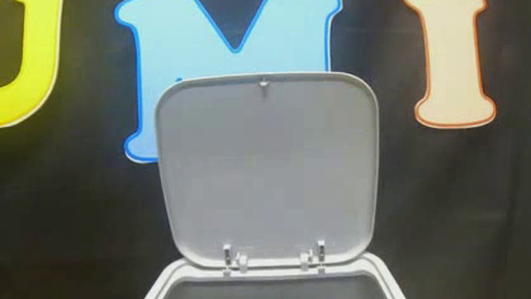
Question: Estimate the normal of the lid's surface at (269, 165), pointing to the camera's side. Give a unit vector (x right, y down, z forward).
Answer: [0.00, 0.24, -0.97]

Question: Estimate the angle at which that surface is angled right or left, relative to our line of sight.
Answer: 1° right.

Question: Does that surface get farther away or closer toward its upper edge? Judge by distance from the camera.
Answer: Closer.

